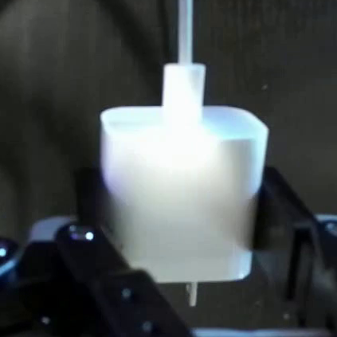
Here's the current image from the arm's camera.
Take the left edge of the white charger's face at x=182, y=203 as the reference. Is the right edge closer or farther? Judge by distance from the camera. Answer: Farther
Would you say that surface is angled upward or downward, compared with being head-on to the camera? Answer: Downward
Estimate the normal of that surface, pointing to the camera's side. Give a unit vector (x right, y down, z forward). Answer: [0.16, 0.29, -0.95]
